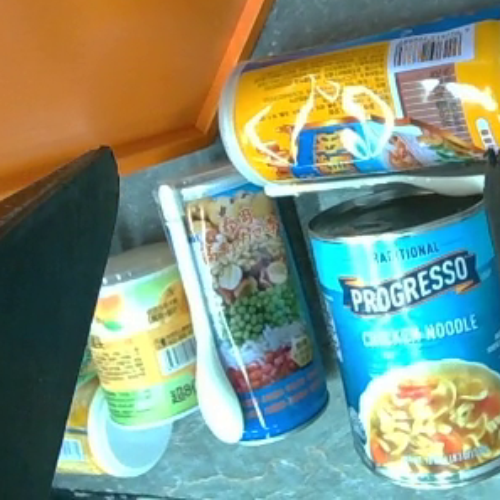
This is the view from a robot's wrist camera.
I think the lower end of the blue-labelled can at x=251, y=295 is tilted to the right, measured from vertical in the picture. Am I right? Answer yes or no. yes
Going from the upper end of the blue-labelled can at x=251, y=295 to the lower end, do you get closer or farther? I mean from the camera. farther
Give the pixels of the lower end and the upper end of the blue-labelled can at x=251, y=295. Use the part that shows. x=295, y=431 and x=211, y=170
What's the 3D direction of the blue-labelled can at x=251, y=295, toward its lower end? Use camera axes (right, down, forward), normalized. [0.31, 0.93, 0.21]
